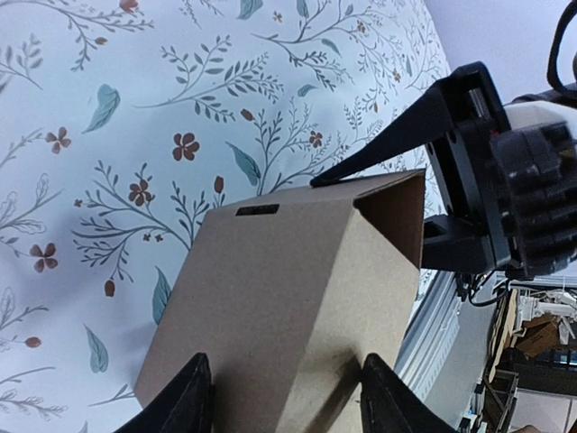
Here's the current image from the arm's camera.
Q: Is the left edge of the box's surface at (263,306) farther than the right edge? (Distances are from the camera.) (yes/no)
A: Yes
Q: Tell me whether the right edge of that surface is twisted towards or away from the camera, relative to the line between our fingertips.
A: Towards the camera
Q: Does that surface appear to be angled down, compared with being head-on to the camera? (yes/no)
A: No
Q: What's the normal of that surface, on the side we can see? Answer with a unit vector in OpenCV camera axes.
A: (-0.67, -0.47, -0.57)
